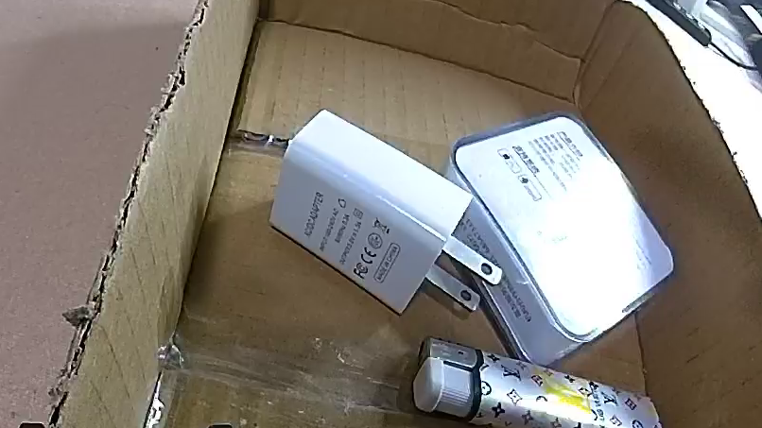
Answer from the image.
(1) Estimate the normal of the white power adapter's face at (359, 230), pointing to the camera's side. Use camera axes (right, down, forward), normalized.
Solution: x=-0.36, y=0.56, z=-0.75
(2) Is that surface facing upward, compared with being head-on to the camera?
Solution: no
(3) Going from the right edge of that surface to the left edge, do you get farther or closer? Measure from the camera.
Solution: farther
